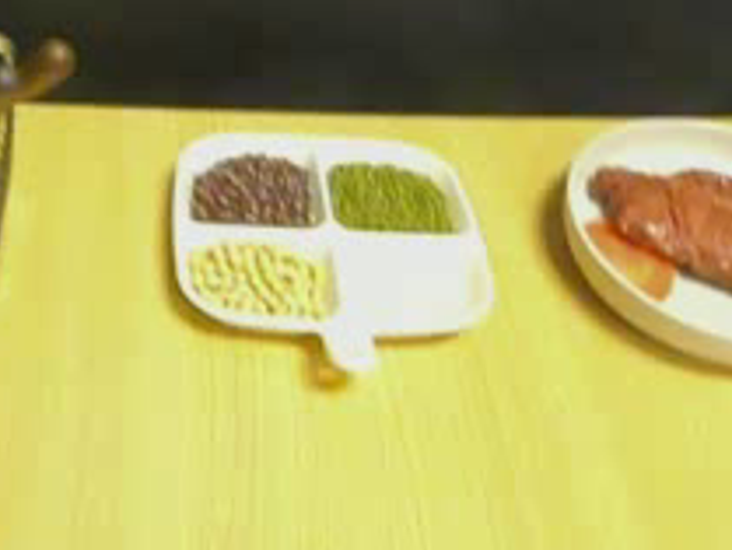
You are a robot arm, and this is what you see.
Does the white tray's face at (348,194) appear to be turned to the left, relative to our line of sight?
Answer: no
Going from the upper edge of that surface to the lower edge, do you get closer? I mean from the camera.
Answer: yes
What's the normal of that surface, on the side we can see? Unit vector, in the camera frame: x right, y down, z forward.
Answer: x=0.21, y=-0.73, z=-0.66
